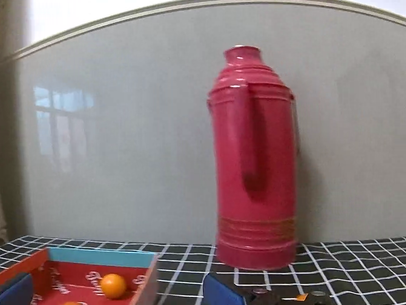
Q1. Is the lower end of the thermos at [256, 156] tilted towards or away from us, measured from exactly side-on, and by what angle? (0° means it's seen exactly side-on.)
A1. away by 2°

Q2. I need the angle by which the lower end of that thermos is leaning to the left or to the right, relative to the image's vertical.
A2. right by 2°

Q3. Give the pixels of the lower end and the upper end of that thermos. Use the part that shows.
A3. [252, 270] and [243, 44]

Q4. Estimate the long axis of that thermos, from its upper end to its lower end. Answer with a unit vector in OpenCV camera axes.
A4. (0.05, 1.00, 0.01)

